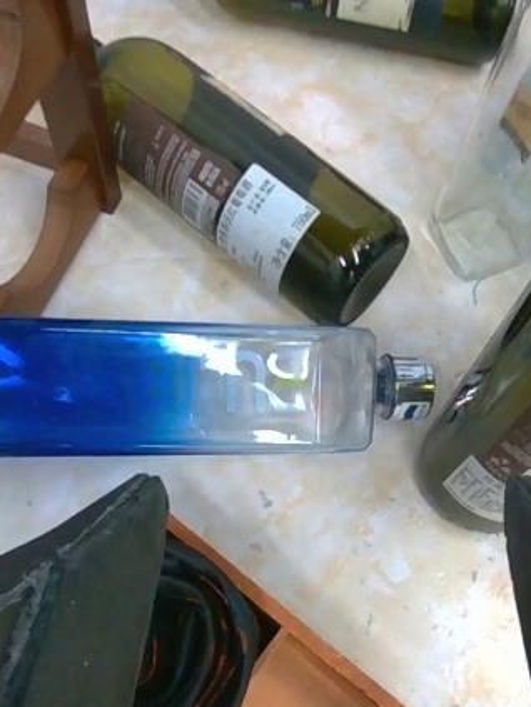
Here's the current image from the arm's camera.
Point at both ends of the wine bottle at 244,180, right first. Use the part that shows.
380,291 and 90,55
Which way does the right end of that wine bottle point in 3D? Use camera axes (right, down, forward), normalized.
x=0.74, y=0.63, z=-0.25
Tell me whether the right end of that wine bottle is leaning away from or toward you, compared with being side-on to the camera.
toward me
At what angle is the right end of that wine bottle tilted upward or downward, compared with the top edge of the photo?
downward by 39°
